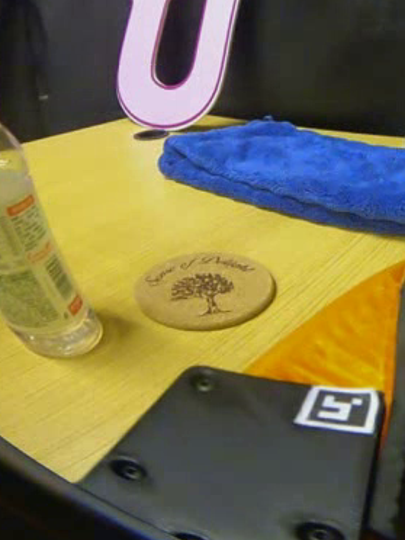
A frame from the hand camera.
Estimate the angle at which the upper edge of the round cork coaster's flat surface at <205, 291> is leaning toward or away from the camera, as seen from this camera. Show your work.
Normal (right, down, forward): x=-0.21, y=-0.81, z=-0.55
Result: away by 53°
